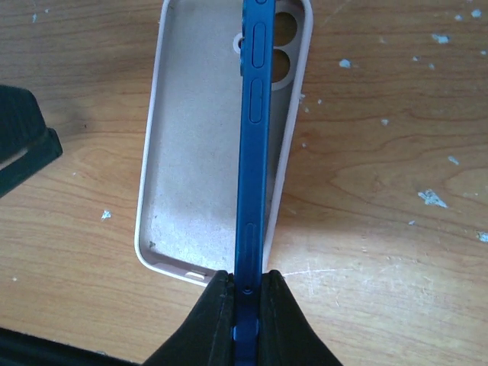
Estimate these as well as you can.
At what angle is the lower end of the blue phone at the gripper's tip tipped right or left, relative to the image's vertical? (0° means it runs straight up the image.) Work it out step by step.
Ends: lower (244, 365); upper (260, 0)
Result: left by 2°
